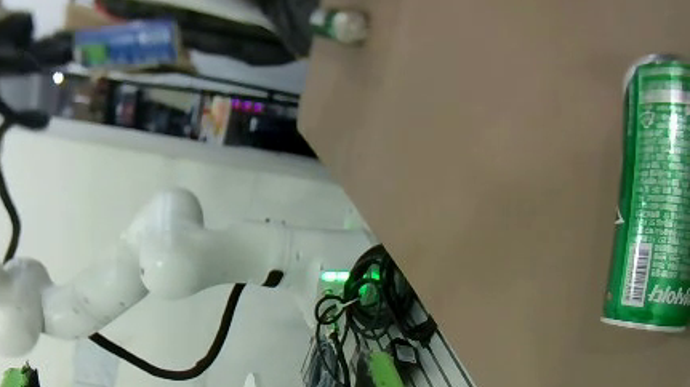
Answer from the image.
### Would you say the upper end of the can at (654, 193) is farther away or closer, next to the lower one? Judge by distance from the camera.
Farther away.

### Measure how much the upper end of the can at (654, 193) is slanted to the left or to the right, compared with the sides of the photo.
3° right.

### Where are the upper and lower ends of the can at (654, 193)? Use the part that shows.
(653, 56) and (639, 328)

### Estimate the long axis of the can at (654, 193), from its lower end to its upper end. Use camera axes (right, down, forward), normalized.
x=0.13, y=-0.99, z=0.11

